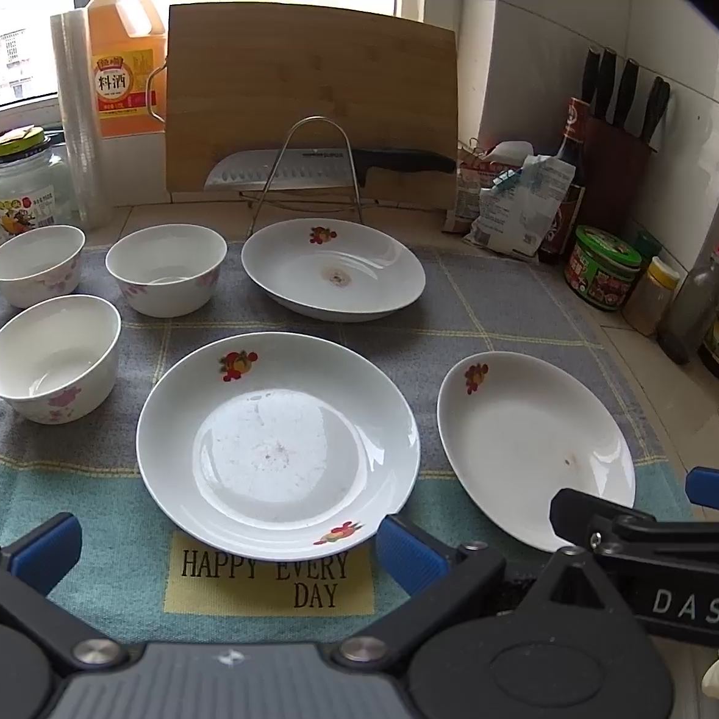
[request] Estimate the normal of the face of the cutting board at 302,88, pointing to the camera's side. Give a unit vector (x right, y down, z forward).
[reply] (0.23, 0.35, -0.91)
